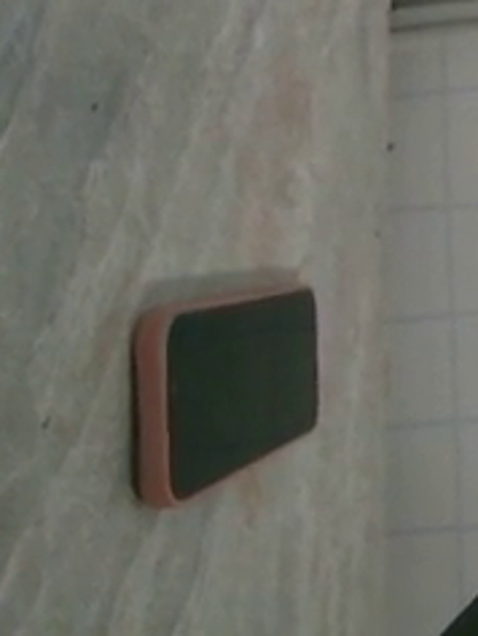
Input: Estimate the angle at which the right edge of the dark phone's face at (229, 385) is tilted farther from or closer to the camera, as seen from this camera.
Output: Farther by 64°
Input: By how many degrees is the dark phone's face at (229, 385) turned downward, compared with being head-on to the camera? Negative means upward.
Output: -6
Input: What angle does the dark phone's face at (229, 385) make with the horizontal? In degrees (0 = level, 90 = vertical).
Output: 1°
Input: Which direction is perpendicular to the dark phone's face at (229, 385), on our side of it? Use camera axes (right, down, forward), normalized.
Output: [0.90, -0.06, -0.43]
